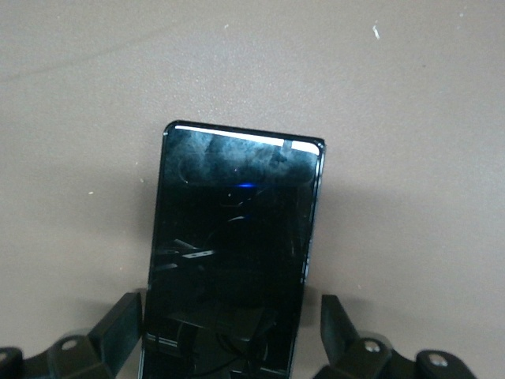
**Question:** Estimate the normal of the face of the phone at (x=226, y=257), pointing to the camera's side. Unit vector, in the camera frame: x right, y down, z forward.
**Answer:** x=-0.04, y=0.09, z=-1.00

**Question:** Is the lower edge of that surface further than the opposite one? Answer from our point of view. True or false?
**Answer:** True.

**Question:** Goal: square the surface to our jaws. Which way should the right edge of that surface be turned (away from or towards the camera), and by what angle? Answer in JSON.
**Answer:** {"turn": "away", "degrees": 2}

